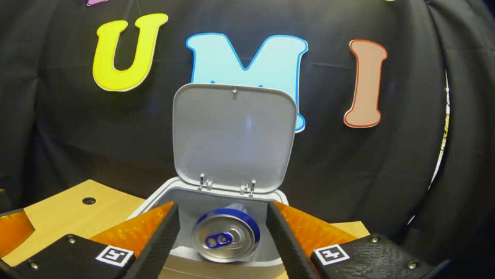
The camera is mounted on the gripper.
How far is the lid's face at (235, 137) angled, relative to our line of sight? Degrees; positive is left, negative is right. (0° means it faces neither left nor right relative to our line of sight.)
7

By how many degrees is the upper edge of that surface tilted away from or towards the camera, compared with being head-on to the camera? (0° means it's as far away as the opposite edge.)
22 degrees towards the camera.

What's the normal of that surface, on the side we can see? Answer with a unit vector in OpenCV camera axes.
[-0.05, 0.38, -0.92]

